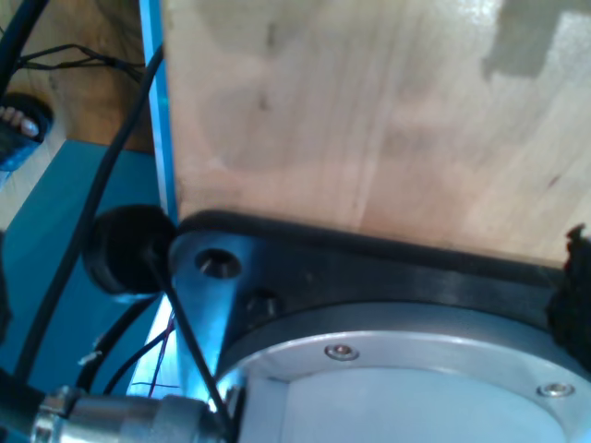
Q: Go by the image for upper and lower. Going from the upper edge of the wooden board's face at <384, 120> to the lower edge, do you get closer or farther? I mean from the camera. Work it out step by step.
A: Normal (right, down, forward): x=-0.13, y=0.70, z=-0.70
Result: farther
